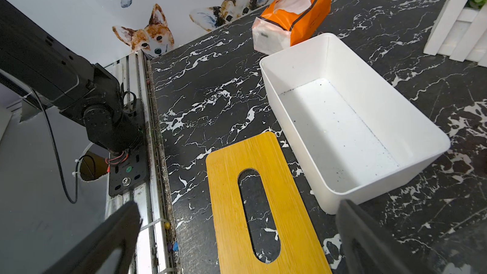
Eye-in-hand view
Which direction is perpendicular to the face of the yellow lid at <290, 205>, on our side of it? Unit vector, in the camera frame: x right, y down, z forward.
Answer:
[-0.21, -0.48, -0.85]
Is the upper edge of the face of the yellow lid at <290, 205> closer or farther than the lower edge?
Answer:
Farther
